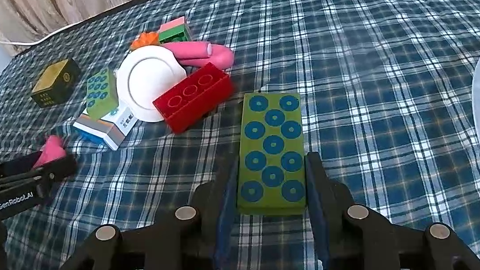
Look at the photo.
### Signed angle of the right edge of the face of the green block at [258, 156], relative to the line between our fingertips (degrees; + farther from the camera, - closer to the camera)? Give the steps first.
Normal (right, down, forward): [-0.16, -0.47, -0.87]
Line between the fingertips: [0.99, 0.01, -0.12]
Result: -3

